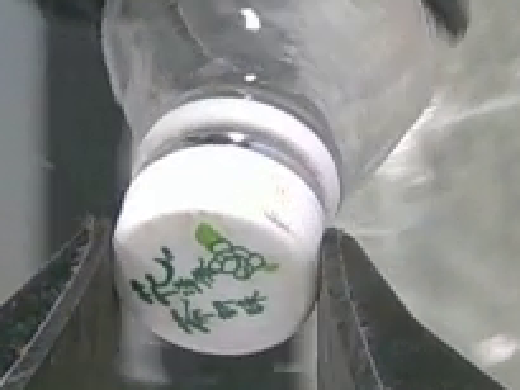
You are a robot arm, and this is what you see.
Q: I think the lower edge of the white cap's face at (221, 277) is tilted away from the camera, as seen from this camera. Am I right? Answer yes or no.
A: Yes
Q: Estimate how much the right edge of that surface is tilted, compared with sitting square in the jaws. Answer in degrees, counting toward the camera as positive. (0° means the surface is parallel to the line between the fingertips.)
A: 3
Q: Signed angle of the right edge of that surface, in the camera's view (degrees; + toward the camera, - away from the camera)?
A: 7
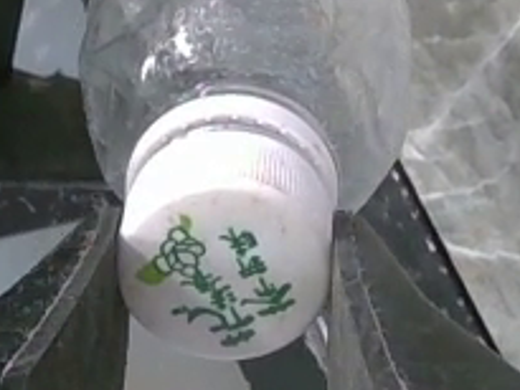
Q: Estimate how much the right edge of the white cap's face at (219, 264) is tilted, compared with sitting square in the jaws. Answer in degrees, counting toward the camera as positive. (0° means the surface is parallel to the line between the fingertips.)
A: 1
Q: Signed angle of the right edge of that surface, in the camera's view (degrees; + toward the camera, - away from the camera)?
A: 4
